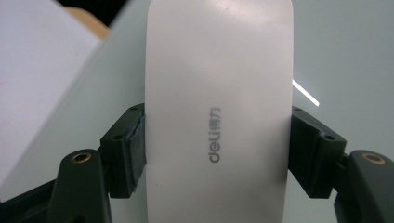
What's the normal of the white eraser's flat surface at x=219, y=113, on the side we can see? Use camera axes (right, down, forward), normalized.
(-0.03, 0.05, -1.00)
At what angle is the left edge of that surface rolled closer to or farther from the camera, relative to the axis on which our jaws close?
farther by 2°
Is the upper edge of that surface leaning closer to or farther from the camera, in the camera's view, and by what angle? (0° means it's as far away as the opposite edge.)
closer by 4°
